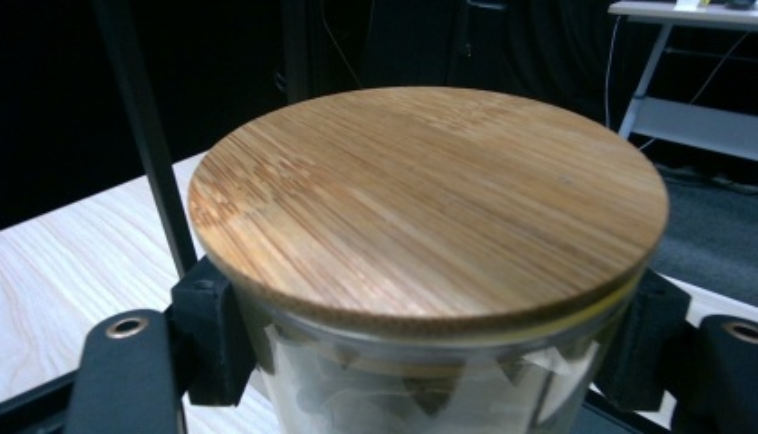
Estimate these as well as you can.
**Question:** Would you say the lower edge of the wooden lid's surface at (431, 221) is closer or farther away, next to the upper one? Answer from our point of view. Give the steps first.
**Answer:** Normal (right, down, forward): x=-0.04, y=-0.80, z=-0.60
Result: closer

